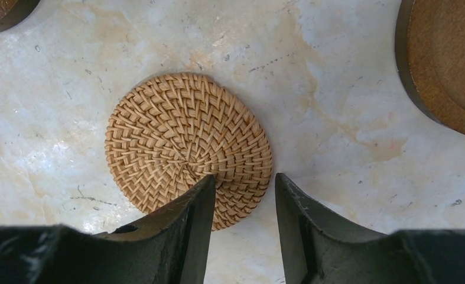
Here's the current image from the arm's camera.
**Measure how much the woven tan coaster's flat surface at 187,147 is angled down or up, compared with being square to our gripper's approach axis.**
30 degrees up

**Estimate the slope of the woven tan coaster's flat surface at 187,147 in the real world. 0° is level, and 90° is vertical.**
3 degrees

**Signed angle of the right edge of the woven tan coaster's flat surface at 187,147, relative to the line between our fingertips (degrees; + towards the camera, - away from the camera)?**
3

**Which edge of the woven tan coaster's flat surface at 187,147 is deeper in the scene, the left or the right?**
left

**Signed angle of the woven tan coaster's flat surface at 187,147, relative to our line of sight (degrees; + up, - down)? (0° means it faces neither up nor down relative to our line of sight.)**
-21

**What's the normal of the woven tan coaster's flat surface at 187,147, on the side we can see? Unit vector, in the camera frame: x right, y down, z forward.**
x=-0.11, y=0.33, z=-0.94

